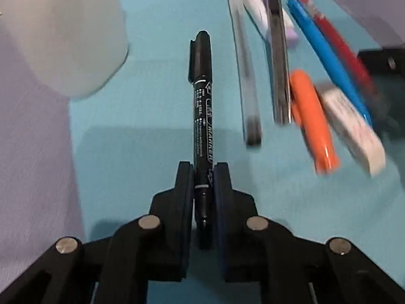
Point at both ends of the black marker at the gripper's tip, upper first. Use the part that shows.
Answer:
x=201, y=30 and x=203, y=249
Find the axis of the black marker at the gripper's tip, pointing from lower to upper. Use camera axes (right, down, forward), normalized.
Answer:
[-0.01, -0.89, 0.46]
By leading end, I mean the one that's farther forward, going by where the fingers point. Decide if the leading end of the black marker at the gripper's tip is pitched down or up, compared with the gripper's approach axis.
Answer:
up
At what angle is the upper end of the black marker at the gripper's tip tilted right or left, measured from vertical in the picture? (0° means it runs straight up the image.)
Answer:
0°
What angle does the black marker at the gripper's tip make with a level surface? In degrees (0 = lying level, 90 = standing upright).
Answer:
1°
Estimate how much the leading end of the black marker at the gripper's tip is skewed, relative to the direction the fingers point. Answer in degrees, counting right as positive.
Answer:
-1
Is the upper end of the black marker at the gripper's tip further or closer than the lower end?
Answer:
further
